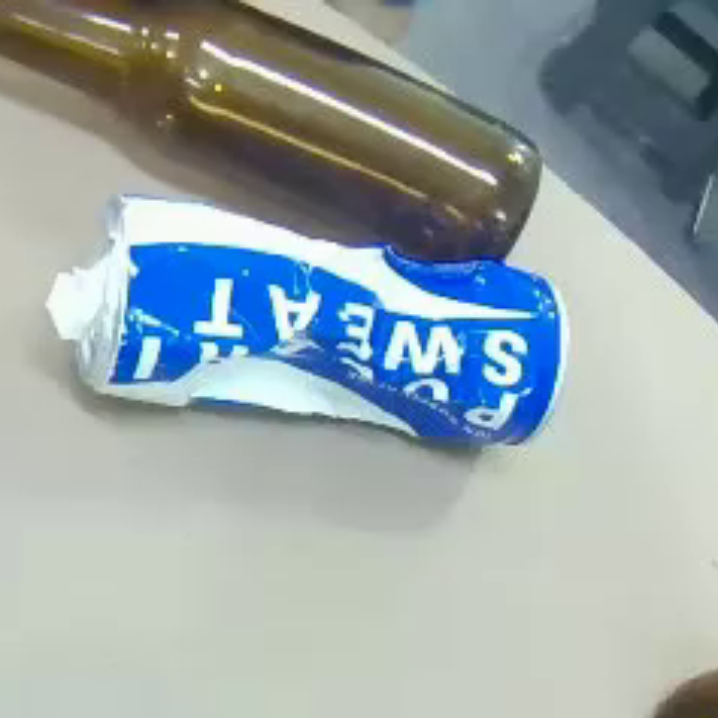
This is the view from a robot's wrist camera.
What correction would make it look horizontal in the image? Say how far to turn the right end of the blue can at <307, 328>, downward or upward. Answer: turn it 11 degrees up
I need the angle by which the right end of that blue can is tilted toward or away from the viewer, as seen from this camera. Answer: 23 degrees away
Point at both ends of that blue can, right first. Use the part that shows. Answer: <560, 386> and <51, 287>
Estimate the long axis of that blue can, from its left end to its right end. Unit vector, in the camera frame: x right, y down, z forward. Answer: x=0.89, y=0.17, z=0.42
